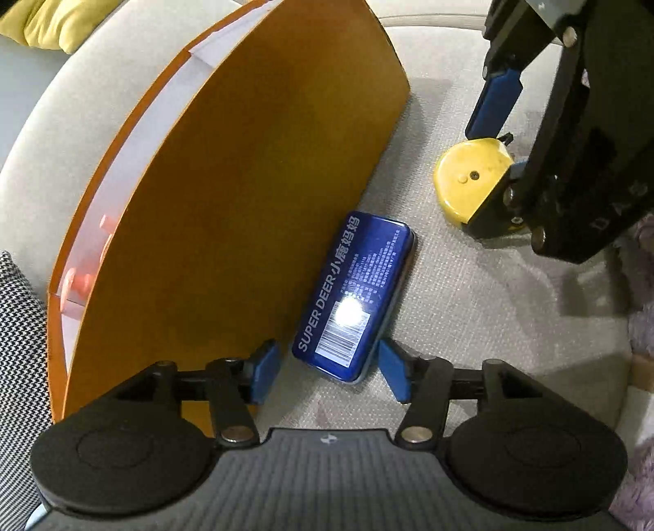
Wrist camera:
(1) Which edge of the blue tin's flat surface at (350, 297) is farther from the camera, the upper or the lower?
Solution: upper
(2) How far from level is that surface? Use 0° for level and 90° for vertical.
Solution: 2 deg
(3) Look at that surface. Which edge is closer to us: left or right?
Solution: right
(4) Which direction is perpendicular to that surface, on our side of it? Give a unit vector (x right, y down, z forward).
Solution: x=-0.46, y=-0.31, z=-0.83
